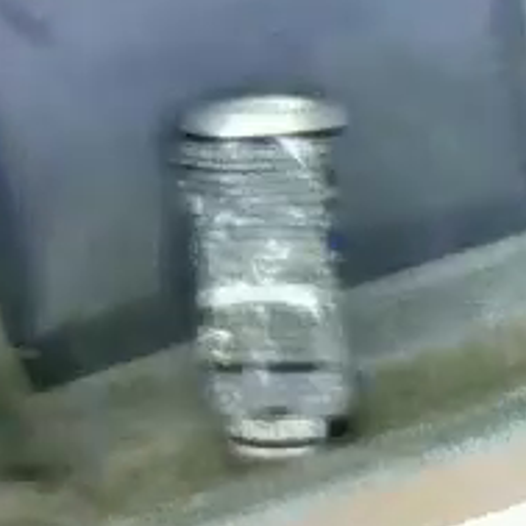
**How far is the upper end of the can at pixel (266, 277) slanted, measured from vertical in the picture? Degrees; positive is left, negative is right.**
5

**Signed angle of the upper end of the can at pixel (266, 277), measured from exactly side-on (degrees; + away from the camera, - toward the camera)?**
-20

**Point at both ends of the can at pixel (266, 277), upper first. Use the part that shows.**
(252, 96) and (283, 457)

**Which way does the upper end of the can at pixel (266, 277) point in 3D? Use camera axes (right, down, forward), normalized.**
(-0.08, -0.94, -0.32)

